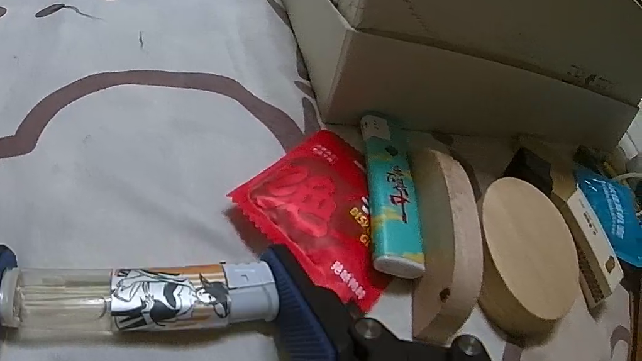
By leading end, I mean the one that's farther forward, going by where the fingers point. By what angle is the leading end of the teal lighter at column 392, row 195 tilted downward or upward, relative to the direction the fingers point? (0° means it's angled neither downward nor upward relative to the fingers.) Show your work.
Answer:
Ends: upper column 381, row 110; lower column 396, row 281
Axis, lower to upper (right, down, forward): x=0.04, y=-0.72, z=0.69
Fingers: x=-0.45, y=-0.34, z=0.83
Result: Up by 31°.
